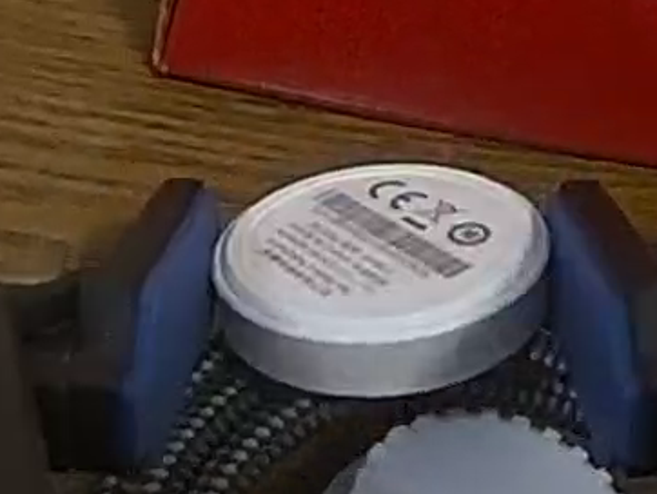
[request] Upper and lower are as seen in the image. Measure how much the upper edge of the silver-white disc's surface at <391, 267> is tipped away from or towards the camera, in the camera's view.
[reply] 56° away.
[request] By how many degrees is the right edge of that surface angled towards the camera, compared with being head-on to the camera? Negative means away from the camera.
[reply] 2
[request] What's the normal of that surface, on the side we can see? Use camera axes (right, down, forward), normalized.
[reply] x=-0.04, y=-0.84, z=-0.54
